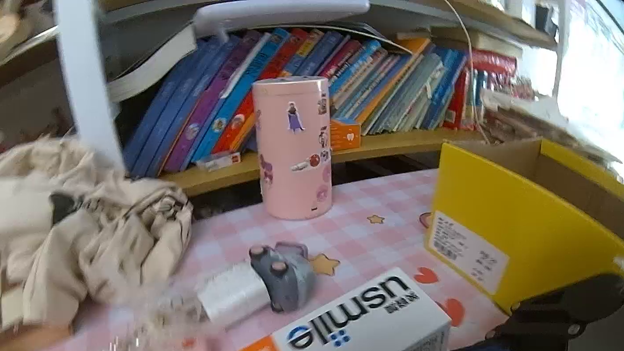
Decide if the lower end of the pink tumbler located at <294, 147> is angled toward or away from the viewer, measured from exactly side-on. Away.
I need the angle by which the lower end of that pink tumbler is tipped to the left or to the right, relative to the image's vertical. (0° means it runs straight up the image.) Right by 2 deg.
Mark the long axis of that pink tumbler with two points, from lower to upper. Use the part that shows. <297, 219> and <291, 77>
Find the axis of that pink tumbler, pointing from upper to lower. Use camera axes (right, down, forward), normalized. x=0.01, y=0.93, z=0.36
